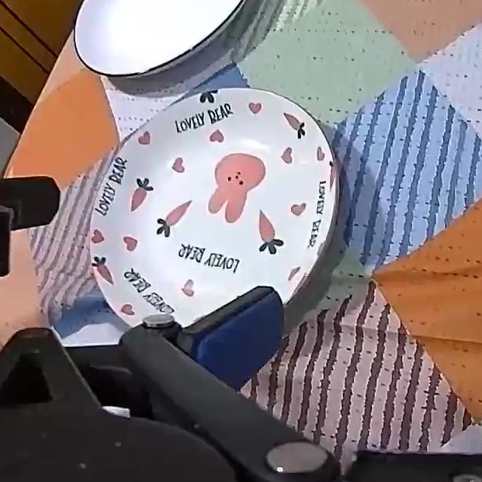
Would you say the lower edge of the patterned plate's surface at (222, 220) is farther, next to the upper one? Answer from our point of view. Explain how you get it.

Normal (right, down, forward): (-0.38, -0.38, -0.84)
Result: No.

